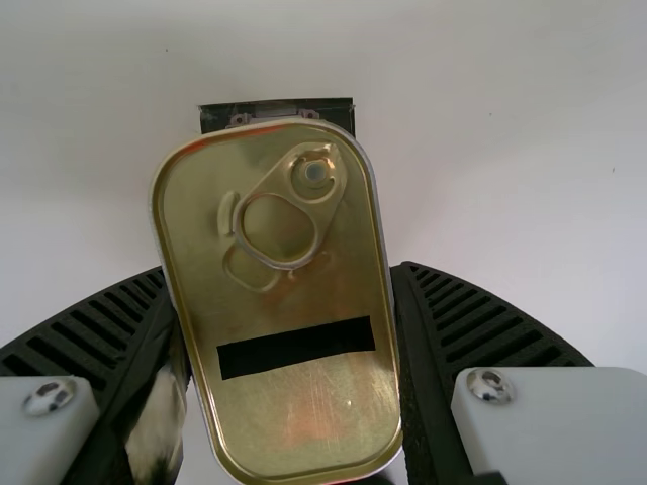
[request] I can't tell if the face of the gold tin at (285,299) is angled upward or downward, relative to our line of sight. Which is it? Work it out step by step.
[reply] Normal (right, down, forward): x=0.07, y=0.15, z=-0.99
Result: down
